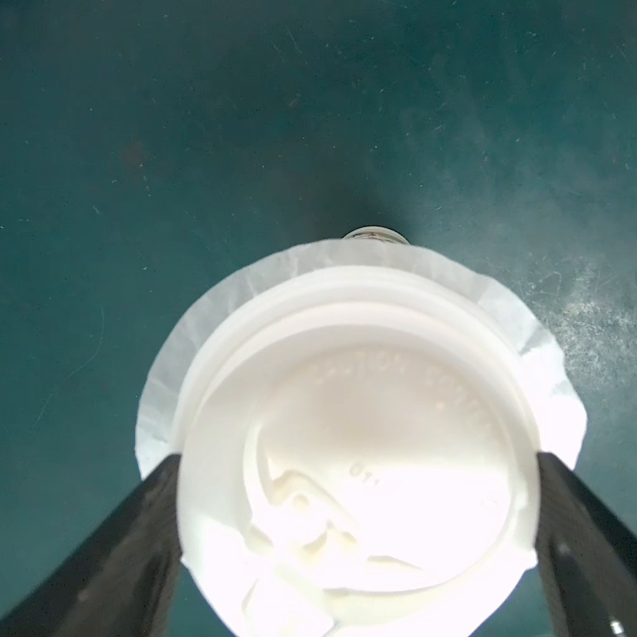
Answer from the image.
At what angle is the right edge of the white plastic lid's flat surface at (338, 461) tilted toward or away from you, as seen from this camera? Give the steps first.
Normal (right, down, forward): (-0.15, 0.14, -0.98)
Result: 6 degrees toward me.
